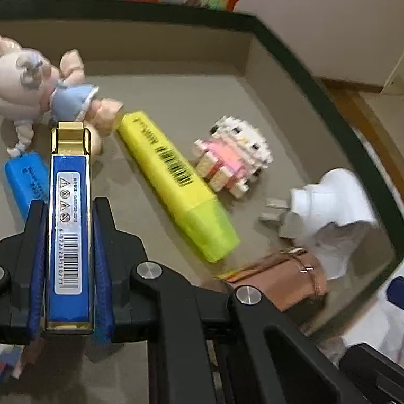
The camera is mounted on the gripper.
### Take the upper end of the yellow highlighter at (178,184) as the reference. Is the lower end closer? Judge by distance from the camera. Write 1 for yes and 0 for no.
1

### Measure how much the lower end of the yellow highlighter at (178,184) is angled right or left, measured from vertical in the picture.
35° right.

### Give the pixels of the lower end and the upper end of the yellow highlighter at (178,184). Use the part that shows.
(226,255) and (126,114)

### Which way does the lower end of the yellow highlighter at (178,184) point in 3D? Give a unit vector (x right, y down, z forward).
[0.58, 0.79, -0.22]

